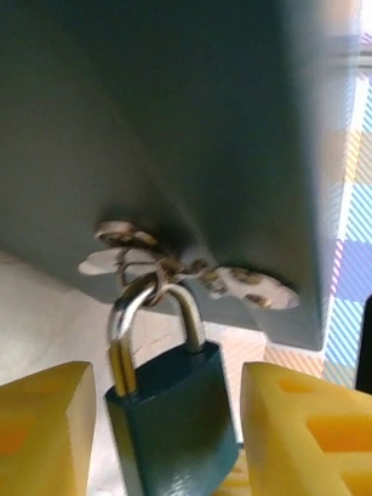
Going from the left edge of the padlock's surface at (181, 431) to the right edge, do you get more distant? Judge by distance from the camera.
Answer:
Yes.
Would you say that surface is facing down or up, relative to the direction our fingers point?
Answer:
Up.
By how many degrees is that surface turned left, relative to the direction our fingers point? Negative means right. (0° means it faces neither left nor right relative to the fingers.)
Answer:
-40
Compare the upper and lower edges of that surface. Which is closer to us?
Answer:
Upper.
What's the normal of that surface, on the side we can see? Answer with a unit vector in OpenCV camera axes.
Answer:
x=0.64, y=0.07, z=-0.76
